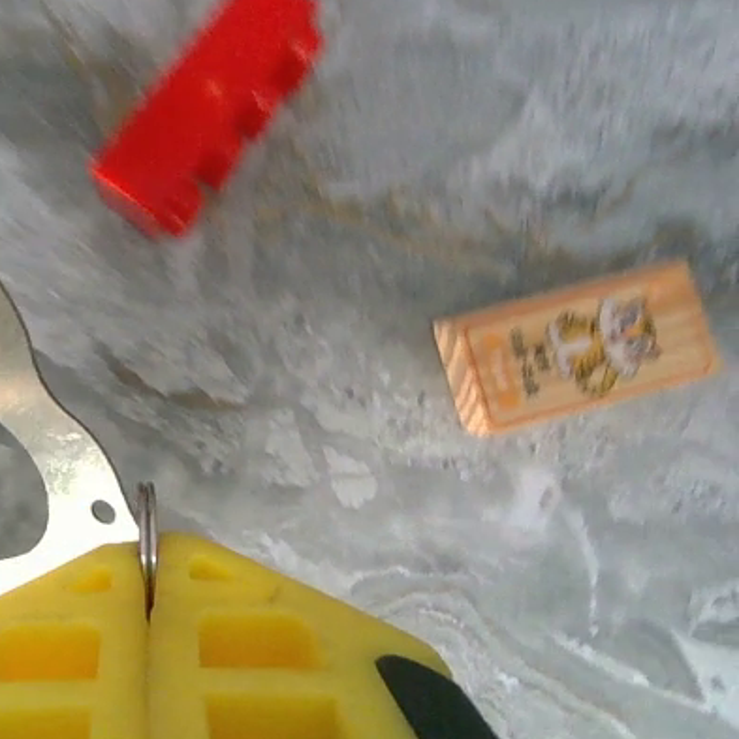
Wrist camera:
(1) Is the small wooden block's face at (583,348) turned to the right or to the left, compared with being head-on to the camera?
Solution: right
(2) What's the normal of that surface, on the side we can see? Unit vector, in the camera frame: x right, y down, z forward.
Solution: [0.27, -0.02, -0.96]
